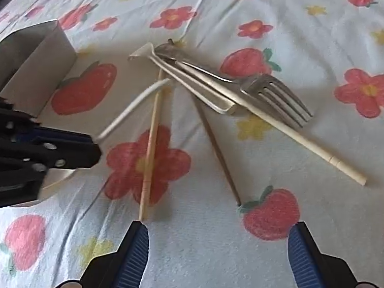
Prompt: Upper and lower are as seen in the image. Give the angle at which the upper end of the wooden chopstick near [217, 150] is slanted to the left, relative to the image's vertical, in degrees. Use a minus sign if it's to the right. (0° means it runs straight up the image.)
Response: 23

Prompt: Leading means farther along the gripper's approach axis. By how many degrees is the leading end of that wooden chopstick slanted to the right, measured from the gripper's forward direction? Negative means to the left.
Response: -22

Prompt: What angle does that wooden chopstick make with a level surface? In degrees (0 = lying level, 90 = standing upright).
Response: 0°

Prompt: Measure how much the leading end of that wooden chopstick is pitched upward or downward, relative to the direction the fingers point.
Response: Up by 35°

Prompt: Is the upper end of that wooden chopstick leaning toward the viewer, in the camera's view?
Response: No

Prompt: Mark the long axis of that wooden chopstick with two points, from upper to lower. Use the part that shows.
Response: [193, 94] and [240, 206]

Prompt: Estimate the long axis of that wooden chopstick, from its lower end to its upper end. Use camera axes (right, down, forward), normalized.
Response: [-0.26, -0.71, 0.66]

